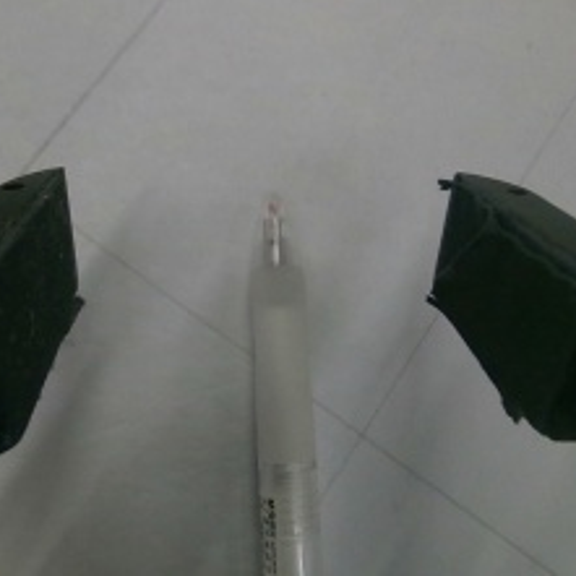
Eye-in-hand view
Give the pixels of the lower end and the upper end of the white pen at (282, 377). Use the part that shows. (293, 574) and (272, 202)
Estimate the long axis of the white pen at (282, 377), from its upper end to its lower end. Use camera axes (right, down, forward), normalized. [0.06, 0.99, -0.14]
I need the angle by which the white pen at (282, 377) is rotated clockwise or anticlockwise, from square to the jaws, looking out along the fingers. 2° anticlockwise
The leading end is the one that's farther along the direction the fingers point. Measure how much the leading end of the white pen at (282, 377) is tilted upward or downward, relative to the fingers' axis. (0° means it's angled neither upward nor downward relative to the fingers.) 62° up
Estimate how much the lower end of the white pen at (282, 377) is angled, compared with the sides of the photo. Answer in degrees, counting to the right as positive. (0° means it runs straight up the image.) 3
